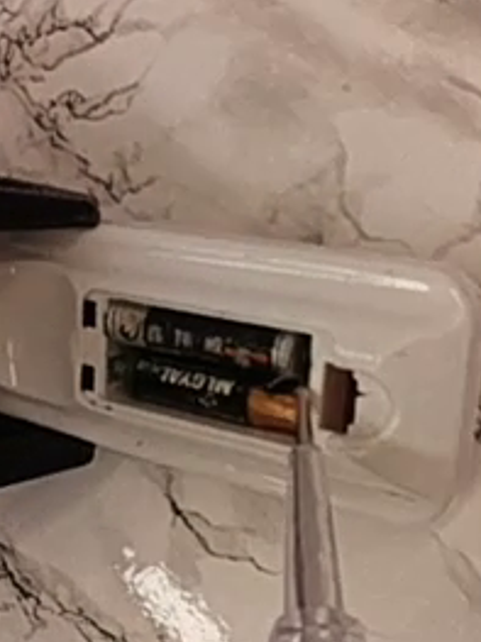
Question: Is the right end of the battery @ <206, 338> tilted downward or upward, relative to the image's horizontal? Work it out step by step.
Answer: Ends: right <309, 356>; left <102, 319>
Result: downward

